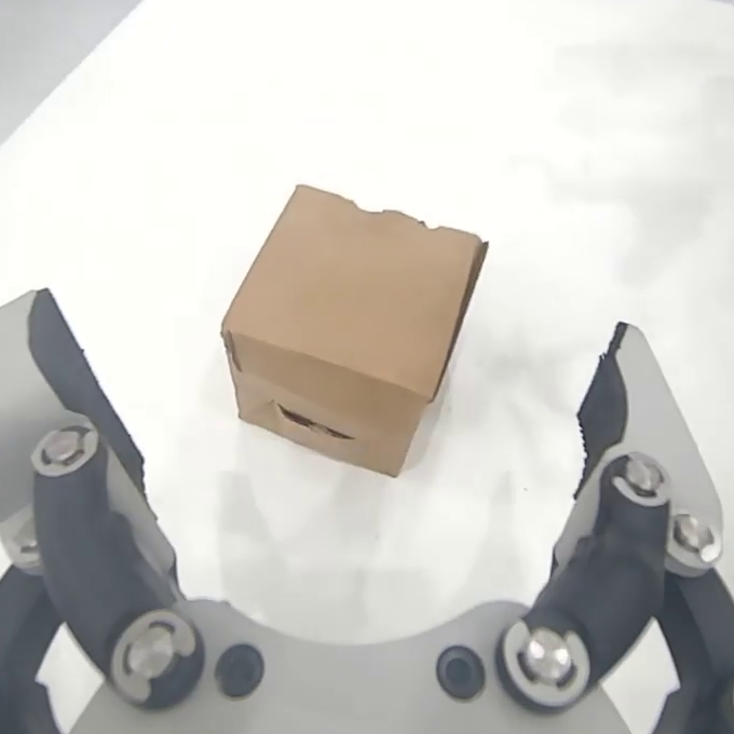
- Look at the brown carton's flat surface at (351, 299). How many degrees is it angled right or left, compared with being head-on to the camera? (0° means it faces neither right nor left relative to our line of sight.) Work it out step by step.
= Normal (right, down, forward): x=0.03, y=-0.46, z=-0.89
Result: right by 1°
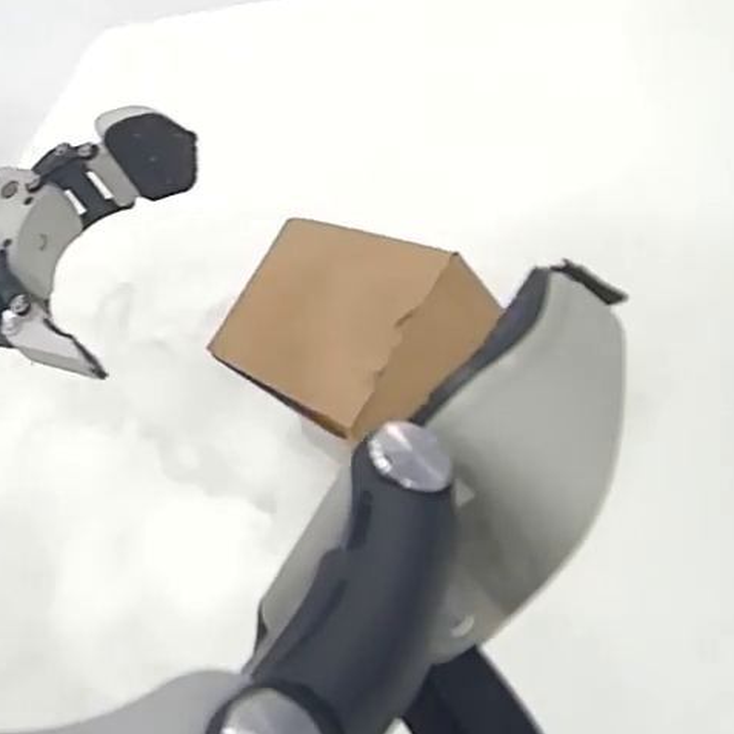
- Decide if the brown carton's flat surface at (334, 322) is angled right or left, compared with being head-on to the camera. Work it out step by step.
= Normal (right, down, forward): x=-0.41, y=-0.32, z=-0.85
Result: left
